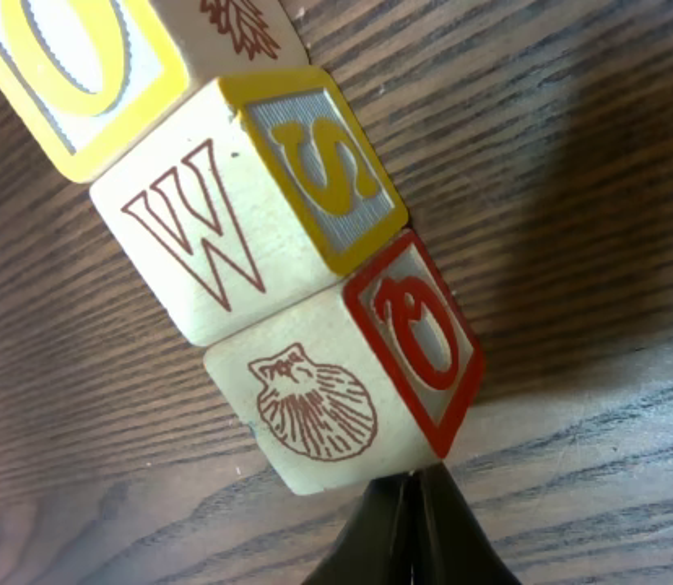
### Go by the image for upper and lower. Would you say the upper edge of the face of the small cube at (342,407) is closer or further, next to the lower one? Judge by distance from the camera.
closer

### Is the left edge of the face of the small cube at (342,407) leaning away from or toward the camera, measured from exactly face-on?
away from the camera

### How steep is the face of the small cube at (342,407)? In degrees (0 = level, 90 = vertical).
2 degrees

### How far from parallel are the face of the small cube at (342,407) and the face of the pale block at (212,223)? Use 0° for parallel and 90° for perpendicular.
3 degrees

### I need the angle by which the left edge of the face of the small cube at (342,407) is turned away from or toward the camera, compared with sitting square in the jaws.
away from the camera by 18 degrees

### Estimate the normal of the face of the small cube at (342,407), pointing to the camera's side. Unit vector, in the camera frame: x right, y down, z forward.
(-0.43, 0.36, -0.82)

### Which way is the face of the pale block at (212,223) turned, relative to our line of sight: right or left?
left

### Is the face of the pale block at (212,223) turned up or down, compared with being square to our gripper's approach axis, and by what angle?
up by 1 degree

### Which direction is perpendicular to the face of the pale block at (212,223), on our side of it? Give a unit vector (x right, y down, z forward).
(-0.39, 0.39, -0.83)

